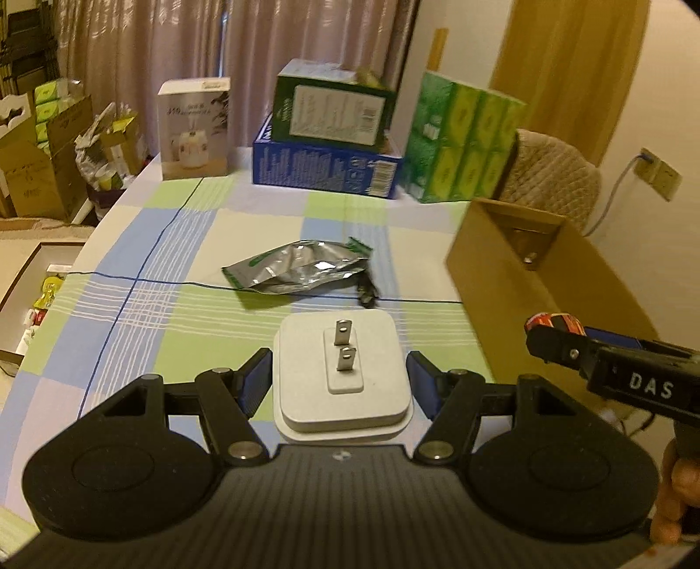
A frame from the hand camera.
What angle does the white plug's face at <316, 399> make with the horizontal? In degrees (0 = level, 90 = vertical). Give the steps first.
Normal (right, down, forward): x=0.08, y=-0.68, z=-0.73
Up: x=0.19, y=-0.70, z=-0.69
Result: 7°

